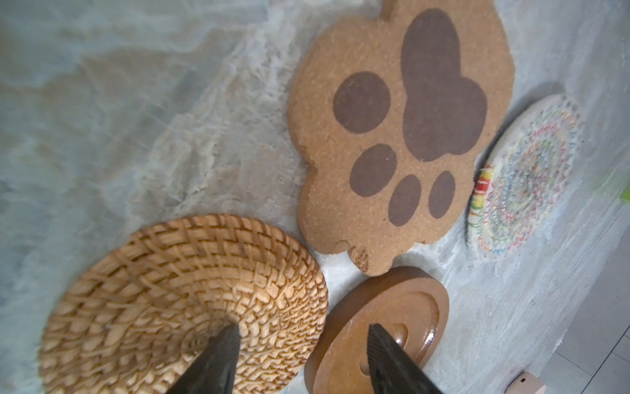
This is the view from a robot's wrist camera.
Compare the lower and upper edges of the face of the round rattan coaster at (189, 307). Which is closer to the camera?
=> the upper edge
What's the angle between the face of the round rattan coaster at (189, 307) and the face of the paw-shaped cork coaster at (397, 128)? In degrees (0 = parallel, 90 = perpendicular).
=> 1 deg
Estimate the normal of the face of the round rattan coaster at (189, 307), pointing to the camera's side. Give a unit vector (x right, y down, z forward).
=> x=0.40, y=0.30, z=-0.87
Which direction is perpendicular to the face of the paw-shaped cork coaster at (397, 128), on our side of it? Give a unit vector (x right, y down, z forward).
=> x=0.42, y=0.29, z=-0.86
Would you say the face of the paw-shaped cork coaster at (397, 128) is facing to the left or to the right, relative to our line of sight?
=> to the right
